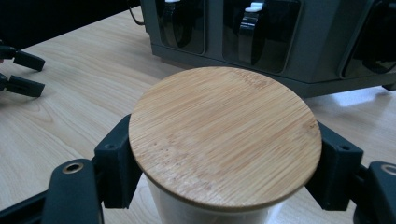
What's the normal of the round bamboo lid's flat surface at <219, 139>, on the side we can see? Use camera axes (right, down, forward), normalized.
[0.01, -0.71, -0.70]

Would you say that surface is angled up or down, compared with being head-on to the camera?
Up.

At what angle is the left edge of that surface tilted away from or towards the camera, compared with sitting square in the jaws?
0 deg.

